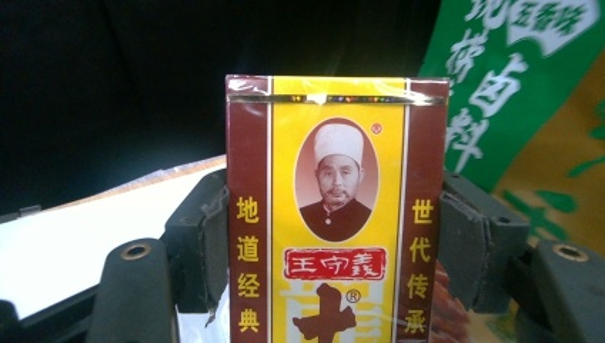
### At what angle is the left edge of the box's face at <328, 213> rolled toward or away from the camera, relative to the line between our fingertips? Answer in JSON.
{"direction": "toward", "degrees": 1}

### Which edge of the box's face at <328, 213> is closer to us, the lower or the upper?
Upper.

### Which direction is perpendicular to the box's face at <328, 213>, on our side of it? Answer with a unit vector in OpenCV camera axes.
x=0.02, y=0.13, z=-0.99

